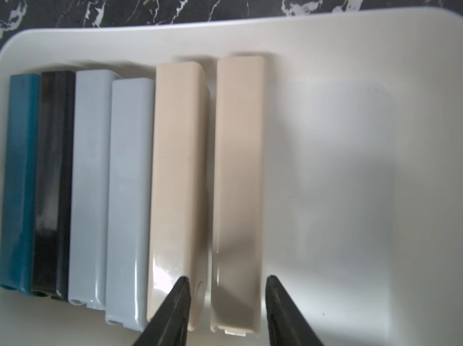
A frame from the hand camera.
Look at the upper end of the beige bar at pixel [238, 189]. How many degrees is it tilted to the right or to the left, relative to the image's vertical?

0 degrees

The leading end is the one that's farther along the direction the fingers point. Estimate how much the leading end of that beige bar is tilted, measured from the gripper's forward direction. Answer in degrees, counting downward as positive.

-61

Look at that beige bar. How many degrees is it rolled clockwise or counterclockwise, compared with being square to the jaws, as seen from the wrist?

0 degrees

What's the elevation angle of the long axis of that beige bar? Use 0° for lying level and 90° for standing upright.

1 degree

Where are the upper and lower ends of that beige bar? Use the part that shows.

[238, 56] and [237, 335]

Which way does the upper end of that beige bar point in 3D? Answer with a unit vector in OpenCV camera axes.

(0.01, -1.00, 0.04)

